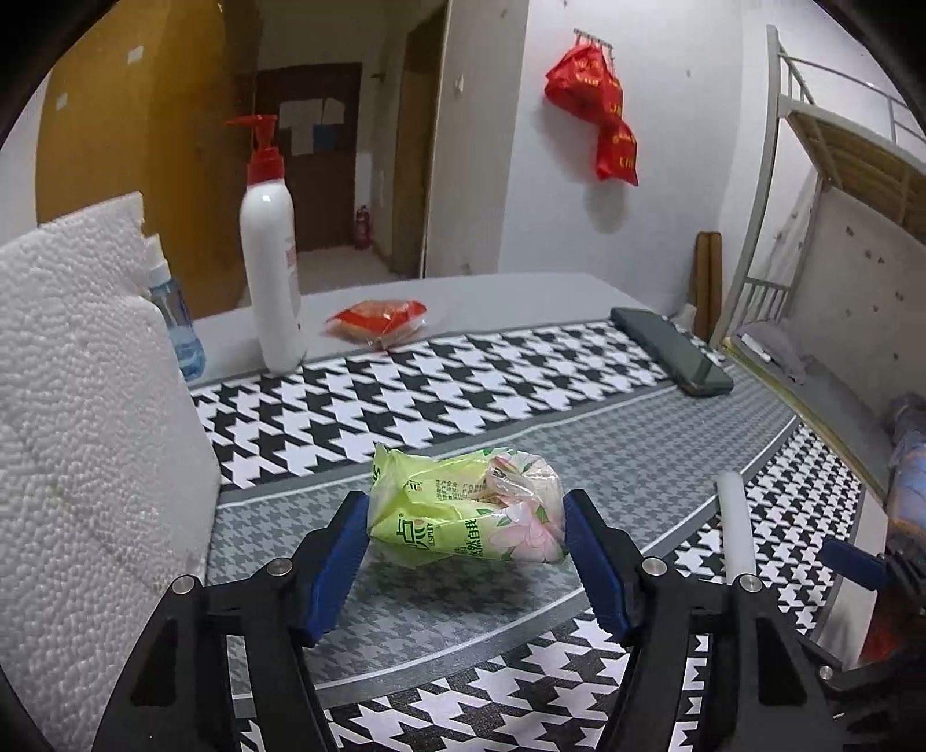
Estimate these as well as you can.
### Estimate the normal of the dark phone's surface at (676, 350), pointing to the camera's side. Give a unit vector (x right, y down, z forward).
[0.08, -0.82, -0.56]

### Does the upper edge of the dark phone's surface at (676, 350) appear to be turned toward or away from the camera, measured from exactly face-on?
Away from the camera.

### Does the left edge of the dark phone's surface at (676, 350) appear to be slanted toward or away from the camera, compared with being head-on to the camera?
Toward the camera.

